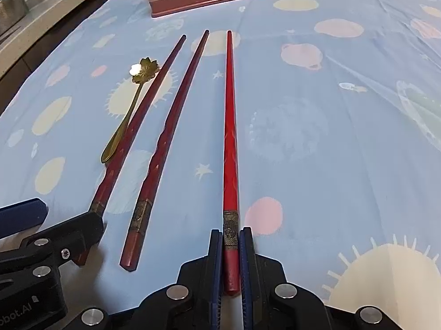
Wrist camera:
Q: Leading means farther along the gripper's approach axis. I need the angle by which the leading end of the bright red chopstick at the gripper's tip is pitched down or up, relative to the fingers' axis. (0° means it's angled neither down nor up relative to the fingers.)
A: 37 deg up
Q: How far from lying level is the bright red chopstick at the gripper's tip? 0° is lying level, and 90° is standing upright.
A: 2 deg
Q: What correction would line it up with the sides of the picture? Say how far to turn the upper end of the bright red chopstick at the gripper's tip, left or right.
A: turn it 1 deg right
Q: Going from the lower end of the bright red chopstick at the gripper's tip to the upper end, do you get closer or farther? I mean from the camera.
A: farther
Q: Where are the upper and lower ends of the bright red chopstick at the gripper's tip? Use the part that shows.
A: [229, 30] and [231, 296]
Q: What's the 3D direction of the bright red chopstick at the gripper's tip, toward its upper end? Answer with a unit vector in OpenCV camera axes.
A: [0.02, -0.77, 0.63]
